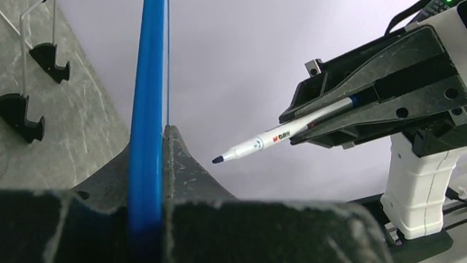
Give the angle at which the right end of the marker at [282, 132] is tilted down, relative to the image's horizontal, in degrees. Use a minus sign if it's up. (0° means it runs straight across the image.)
-24
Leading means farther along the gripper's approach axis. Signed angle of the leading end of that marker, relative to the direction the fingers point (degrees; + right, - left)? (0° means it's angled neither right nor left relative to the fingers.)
61
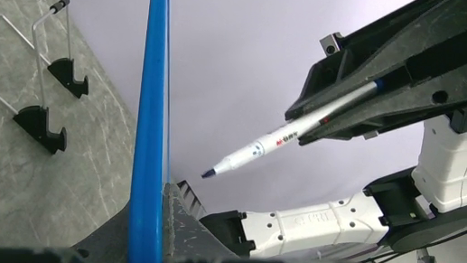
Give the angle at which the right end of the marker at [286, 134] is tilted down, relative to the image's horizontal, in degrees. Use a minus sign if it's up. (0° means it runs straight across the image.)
-28
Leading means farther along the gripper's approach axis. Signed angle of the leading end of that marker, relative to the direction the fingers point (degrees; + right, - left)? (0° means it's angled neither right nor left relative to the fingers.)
59
